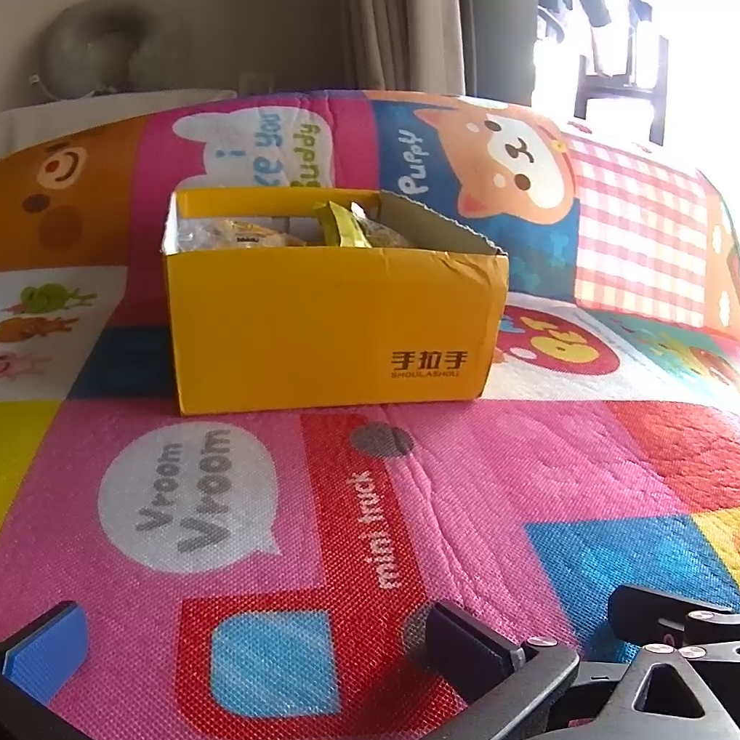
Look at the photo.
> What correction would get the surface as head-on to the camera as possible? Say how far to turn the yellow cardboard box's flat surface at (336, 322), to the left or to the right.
turn it to the left by 15 degrees
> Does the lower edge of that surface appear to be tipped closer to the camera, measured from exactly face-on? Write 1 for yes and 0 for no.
0
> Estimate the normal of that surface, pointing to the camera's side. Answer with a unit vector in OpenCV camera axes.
(0.29, 0.46, -0.84)
